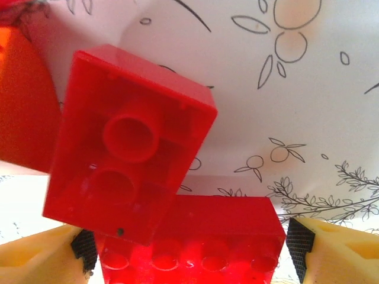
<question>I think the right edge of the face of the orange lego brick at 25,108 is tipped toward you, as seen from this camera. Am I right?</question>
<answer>no</answer>
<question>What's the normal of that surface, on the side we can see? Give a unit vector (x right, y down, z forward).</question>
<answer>(1.00, 0.01, -0.08)</answer>
